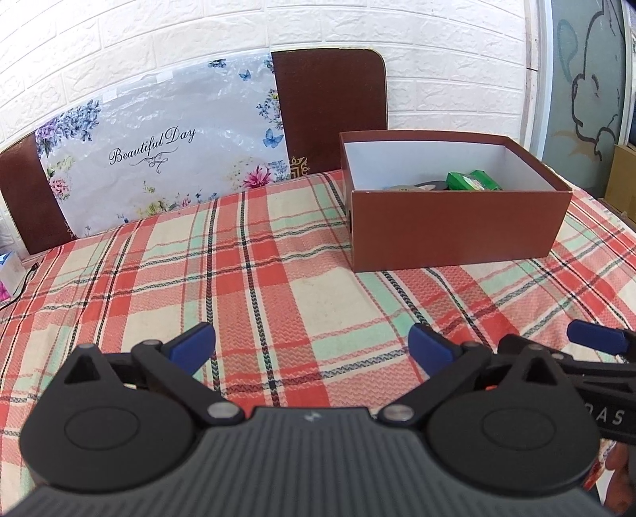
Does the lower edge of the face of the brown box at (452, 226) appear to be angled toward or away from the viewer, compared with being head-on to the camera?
away from the viewer
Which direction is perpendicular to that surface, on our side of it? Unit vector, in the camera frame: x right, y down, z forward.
(0.00, 0.70, -0.71)
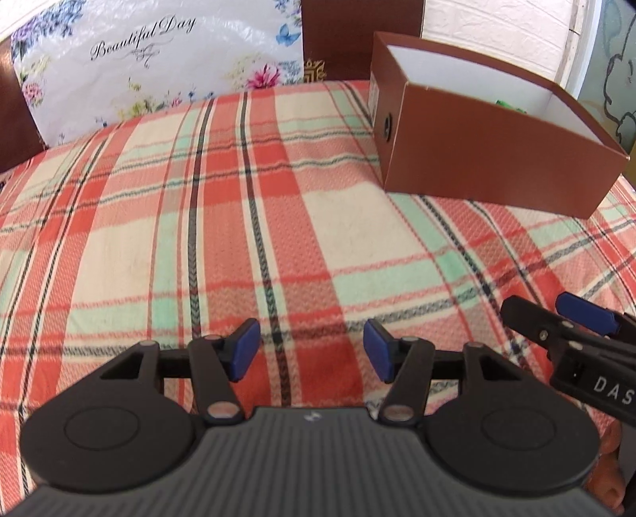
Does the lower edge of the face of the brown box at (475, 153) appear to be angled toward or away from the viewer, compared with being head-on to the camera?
away from the viewer
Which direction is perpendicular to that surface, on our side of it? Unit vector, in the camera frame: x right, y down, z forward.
(-0.06, 0.85, -0.53)
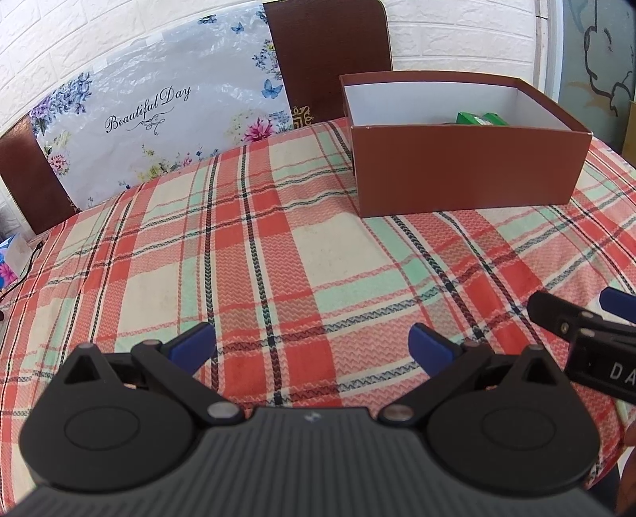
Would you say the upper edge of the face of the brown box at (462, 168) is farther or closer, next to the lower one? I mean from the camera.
closer
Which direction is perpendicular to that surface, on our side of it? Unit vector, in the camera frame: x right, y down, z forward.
(-0.02, 0.79, -0.61)
